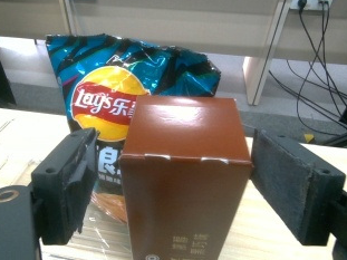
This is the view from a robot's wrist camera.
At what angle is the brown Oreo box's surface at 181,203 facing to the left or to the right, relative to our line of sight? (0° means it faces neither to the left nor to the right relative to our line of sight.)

0 degrees

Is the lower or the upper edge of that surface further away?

the lower edge

